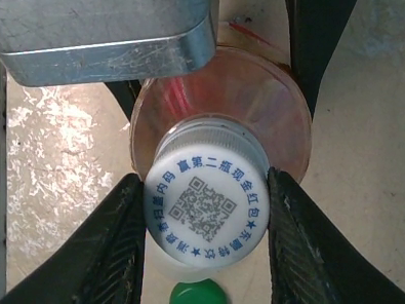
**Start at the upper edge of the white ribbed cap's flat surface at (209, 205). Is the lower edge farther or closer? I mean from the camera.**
farther

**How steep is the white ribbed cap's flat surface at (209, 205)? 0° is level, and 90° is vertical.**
8°

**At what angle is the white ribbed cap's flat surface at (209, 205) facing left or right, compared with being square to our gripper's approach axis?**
left by 4°

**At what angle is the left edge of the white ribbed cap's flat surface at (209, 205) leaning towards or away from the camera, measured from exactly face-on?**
away by 4°

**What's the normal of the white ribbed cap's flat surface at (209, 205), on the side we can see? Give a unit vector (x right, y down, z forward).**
[-0.08, 0.40, -0.91]

